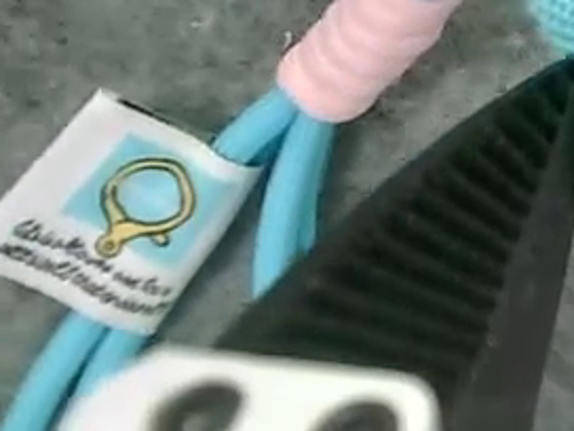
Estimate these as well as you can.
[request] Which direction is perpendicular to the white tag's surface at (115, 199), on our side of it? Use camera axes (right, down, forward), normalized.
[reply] (0.01, 0.22, -0.98)
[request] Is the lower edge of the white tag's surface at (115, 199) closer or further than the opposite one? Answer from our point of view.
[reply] Further.
